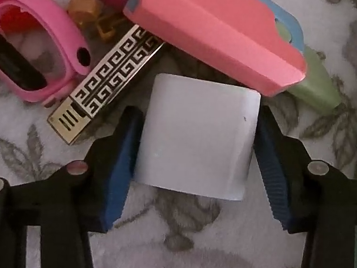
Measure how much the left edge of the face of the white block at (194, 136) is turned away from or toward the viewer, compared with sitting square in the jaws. 2° away from the viewer
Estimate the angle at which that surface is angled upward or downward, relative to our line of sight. 1° upward
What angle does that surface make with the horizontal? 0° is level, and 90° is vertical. 2°
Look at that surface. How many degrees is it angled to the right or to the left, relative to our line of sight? 1° to the left
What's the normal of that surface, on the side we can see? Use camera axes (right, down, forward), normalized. [-0.08, -0.03, -1.00]
